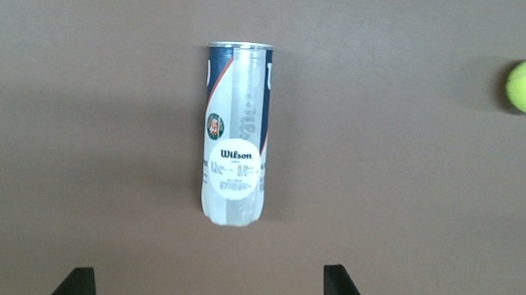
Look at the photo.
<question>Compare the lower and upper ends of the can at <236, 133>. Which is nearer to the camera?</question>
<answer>the upper end</answer>
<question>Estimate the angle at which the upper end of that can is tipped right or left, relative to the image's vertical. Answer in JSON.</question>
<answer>{"direction": "right", "degrees": 3}</answer>
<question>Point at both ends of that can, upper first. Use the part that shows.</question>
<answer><240, 42> and <231, 225></answer>
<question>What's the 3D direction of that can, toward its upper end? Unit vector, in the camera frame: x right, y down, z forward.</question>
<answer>[0.06, -0.98, -0.17]</answer>
